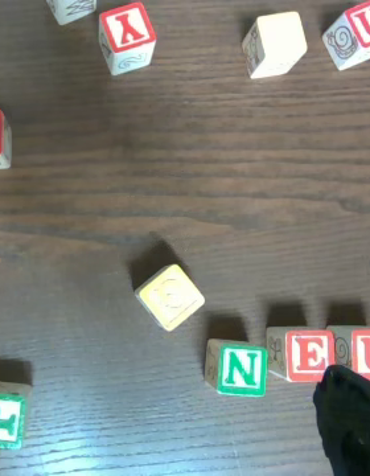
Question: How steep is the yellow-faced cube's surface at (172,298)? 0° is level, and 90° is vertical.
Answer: 1 degree

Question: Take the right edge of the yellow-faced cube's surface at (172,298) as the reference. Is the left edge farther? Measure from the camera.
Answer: no

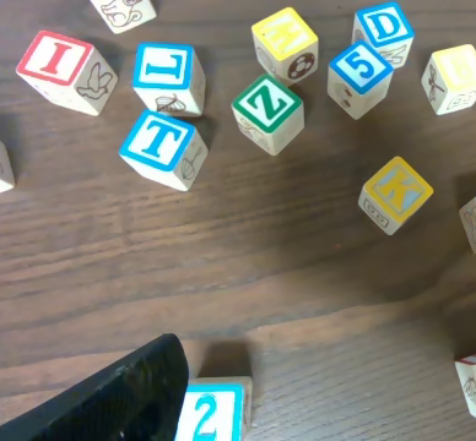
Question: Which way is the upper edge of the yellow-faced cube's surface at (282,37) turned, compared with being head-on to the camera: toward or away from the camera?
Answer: away

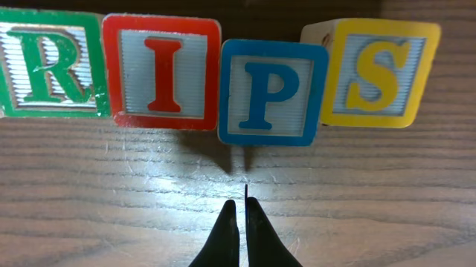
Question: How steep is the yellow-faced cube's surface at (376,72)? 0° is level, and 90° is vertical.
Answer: 1 degree

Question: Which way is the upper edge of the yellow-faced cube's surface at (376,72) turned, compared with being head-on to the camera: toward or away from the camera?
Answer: toward

